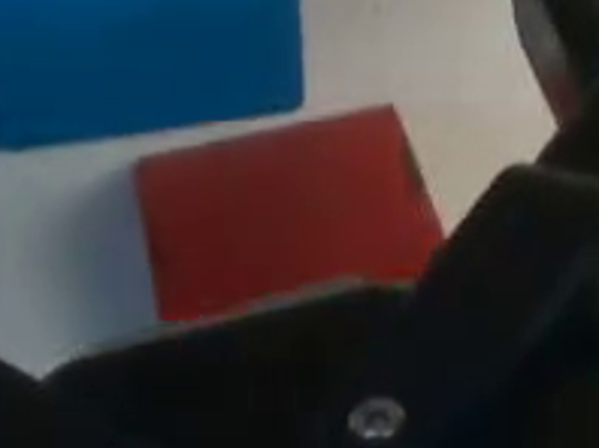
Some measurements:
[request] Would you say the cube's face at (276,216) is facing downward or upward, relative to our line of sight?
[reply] Up
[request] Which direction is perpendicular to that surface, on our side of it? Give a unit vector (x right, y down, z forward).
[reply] x=-0.10, y=-0.75, z=-0.65
